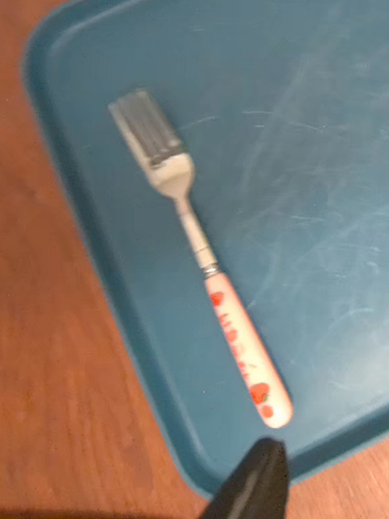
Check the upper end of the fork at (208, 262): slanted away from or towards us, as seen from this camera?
away
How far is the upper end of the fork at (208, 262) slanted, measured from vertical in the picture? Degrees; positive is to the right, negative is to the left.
-24
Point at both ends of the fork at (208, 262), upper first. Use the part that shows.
(132, 91) and (282, 427)
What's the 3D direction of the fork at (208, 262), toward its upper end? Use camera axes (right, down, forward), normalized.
x=-0.41, y=-0.90, z=0.15
